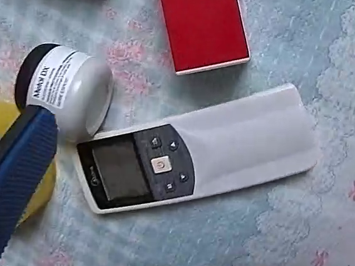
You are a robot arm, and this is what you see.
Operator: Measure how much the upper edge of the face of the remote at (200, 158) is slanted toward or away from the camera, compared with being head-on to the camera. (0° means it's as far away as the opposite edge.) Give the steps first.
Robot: Normal (right, down, forward): [-0.19, 0.24, -0.95]
Result: 18° toward
